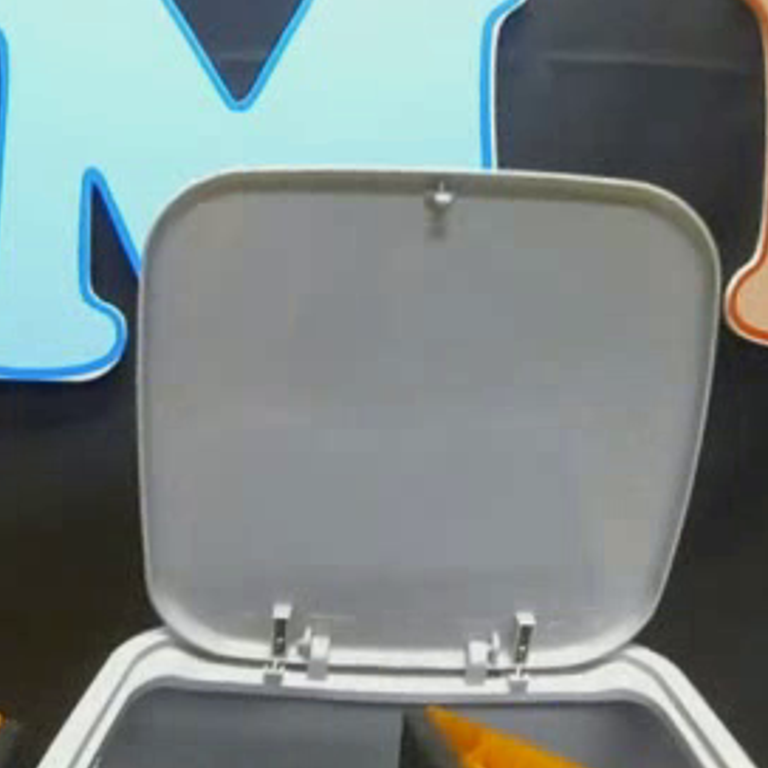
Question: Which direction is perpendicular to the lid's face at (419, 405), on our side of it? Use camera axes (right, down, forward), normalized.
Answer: [0.02, 0.29, -0.96]

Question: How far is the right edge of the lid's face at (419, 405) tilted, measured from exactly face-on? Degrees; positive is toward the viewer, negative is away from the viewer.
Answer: -4

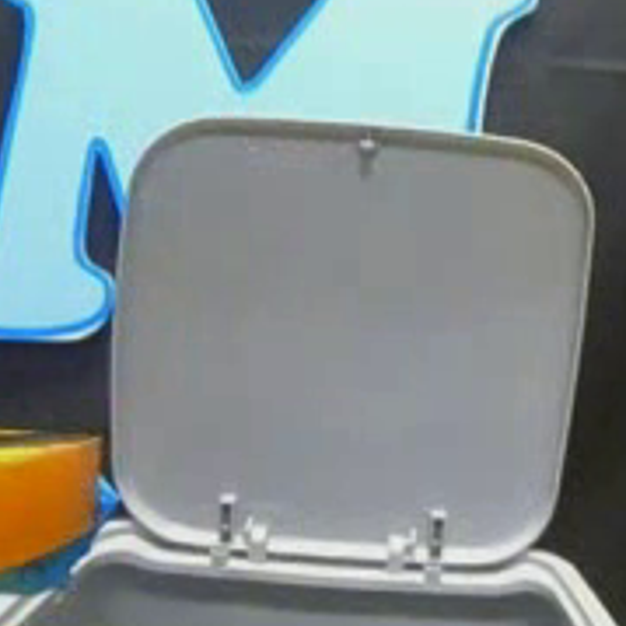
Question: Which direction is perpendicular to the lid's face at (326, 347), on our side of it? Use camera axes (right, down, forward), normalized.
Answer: [-0.07, 0.12, -0.99]

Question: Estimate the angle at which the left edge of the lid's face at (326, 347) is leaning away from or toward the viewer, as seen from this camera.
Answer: 3 degrees away from the viewer.

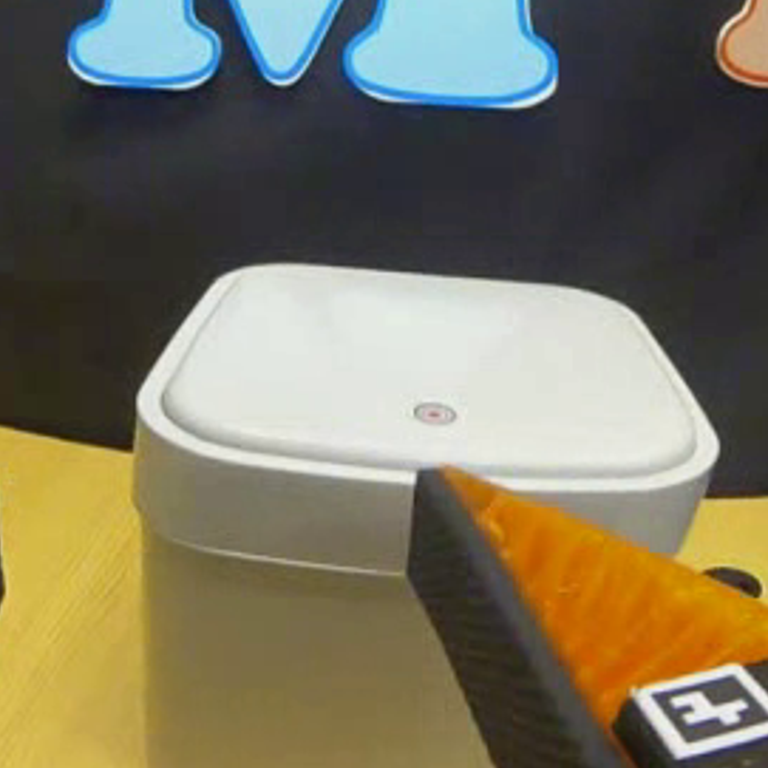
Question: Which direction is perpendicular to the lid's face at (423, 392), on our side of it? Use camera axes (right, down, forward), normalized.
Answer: [0.15, -0.88, -0.44]

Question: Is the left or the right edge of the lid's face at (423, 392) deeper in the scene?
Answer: The right edge.

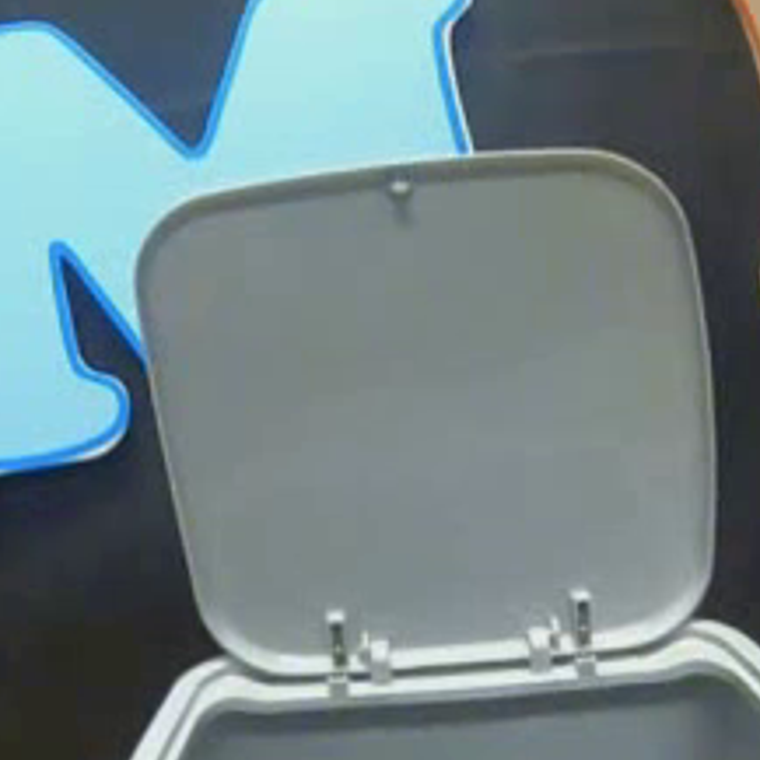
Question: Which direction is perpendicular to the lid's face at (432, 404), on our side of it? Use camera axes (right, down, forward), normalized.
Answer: [0.02, 0.16, -0.99]

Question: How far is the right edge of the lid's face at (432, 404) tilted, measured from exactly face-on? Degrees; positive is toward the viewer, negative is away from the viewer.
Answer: -4

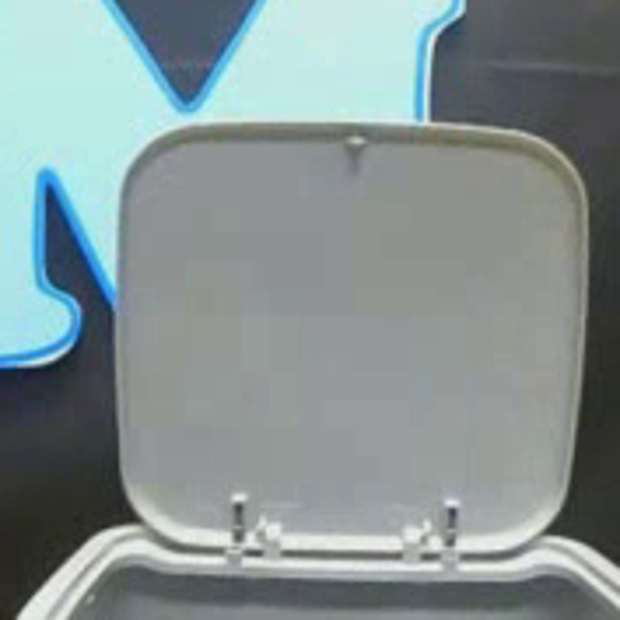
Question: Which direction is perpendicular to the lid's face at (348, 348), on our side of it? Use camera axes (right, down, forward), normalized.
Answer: [0.00, 0.07, -1.00]

